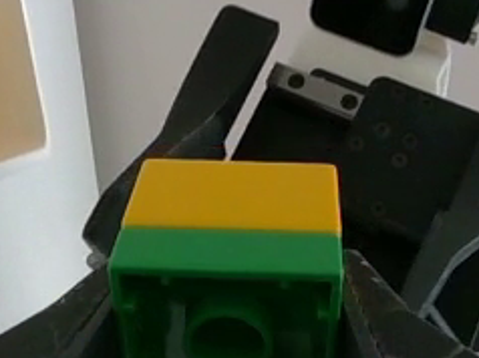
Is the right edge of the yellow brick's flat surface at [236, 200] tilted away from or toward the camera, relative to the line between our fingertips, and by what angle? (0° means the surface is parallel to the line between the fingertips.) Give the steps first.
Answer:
Normal (right, down, forward): x=0.01, y=-0.84, z=-0.54
Line between the fingertips: x=1.00, y=-0.01, z=-0.06
Result: away by 3°
